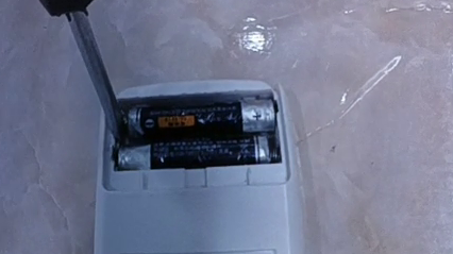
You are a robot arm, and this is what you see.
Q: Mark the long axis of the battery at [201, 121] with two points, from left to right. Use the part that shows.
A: [127, 127] and [275, 115]
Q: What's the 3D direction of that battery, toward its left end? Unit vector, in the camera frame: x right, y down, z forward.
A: x=-0.99, y=0.08, z=-0.06
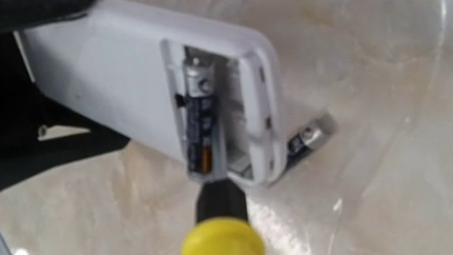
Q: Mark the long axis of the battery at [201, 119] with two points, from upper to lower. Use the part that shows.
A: [201, 57] and [200, 181]
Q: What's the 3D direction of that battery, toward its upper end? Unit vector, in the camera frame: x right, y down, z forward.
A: x=0.03, y=-0.89, z=-0.46
